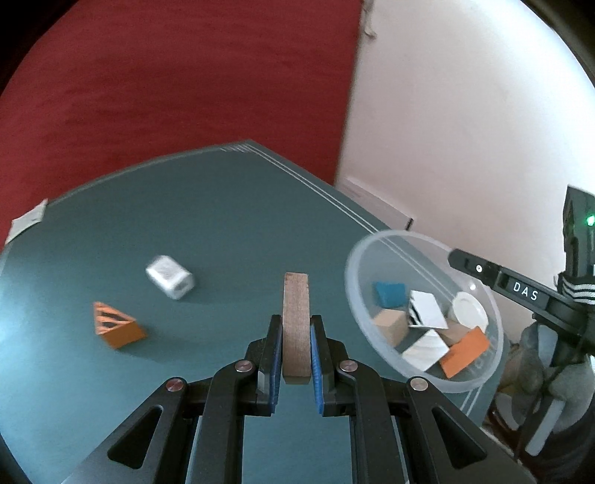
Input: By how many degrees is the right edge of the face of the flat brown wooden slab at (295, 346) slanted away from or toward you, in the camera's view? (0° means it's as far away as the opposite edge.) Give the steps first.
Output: Normal (right, down, forward): (-0.01, -0.63, -0.78)
Result: Toward by 1 deg
